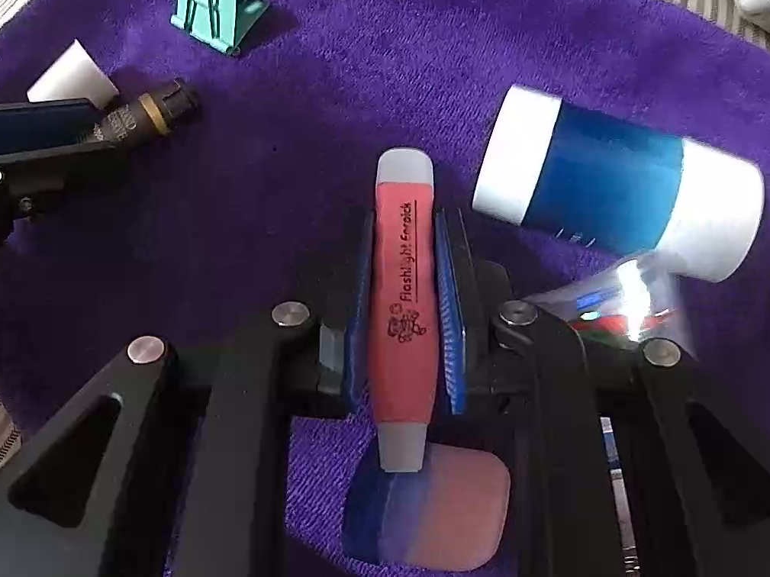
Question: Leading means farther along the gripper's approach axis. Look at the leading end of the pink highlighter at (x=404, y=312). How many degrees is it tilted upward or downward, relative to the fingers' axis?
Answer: 31 degrees up.

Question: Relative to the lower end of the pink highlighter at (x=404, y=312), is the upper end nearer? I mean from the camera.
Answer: No.

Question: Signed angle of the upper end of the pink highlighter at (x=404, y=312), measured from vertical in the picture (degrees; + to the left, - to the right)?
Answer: -1

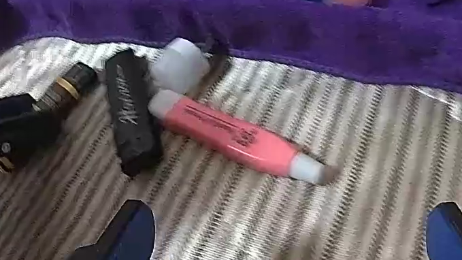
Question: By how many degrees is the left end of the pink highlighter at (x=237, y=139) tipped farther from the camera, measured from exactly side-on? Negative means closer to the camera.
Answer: 28

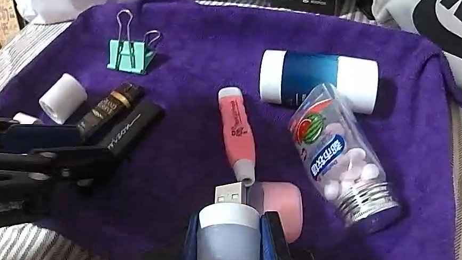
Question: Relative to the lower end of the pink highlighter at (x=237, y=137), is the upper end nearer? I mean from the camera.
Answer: No.

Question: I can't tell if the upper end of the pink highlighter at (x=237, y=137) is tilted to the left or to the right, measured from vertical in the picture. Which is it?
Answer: Left.

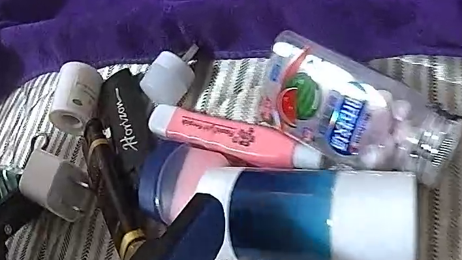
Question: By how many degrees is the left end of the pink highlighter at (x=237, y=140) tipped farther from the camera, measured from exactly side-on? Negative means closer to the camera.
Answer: 27

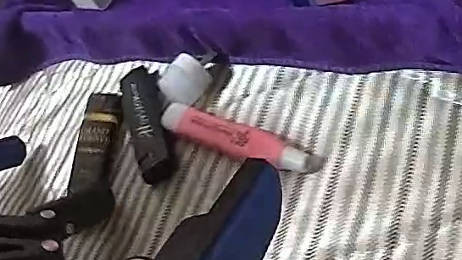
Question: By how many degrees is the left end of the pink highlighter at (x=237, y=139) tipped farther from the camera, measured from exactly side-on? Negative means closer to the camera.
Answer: 36

